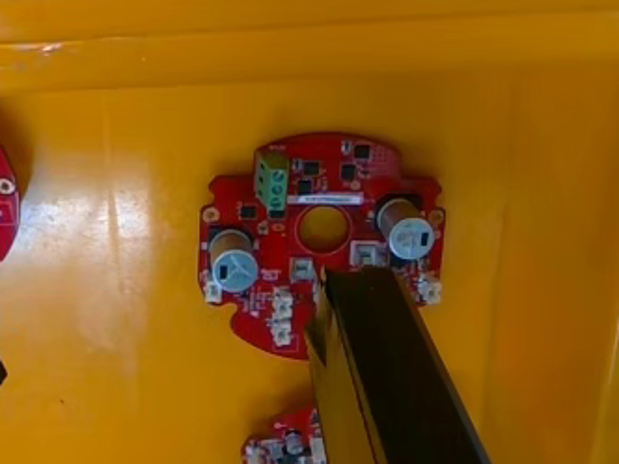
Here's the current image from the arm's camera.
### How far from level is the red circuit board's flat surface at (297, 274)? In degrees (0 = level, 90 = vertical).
11°.

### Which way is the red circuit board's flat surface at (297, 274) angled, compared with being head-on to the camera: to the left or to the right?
Right.

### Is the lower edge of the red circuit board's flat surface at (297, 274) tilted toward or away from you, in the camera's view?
Away.

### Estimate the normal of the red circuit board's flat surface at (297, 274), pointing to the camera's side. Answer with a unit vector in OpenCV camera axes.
(0.19, 0.47, -0.86)

